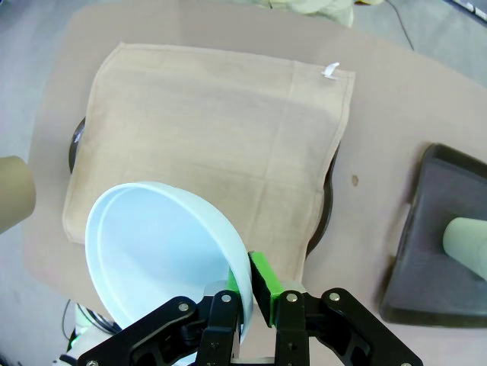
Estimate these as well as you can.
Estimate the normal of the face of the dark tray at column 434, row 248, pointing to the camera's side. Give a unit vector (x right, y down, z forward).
(-0.11, 0.04, -0.99)
